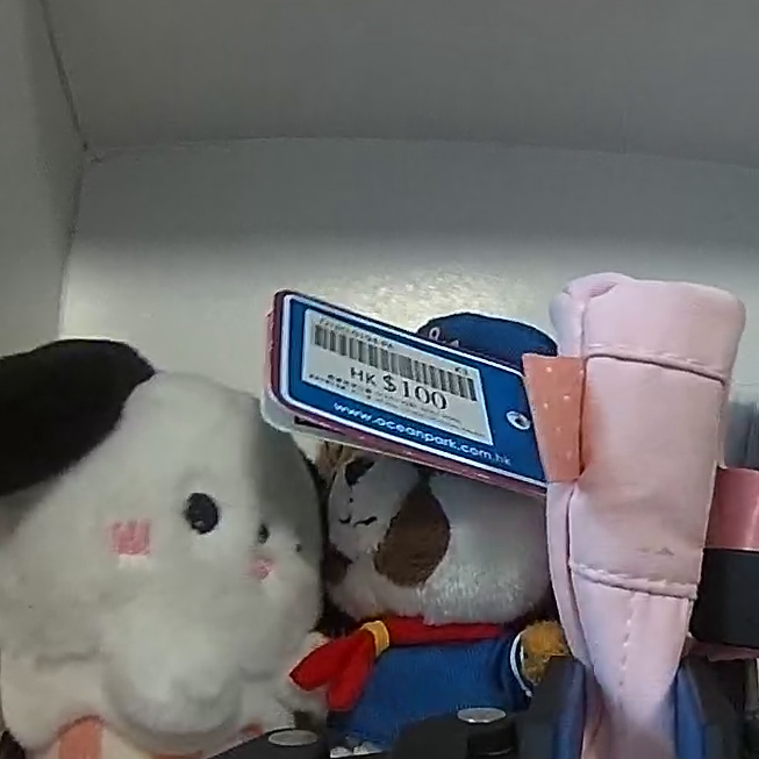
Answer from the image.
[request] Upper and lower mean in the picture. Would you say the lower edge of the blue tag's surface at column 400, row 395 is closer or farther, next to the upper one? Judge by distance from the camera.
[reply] Closer
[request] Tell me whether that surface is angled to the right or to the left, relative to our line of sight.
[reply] Right
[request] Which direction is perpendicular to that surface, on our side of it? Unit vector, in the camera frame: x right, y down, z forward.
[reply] x=0.39, y=-0.64, z=-0.66
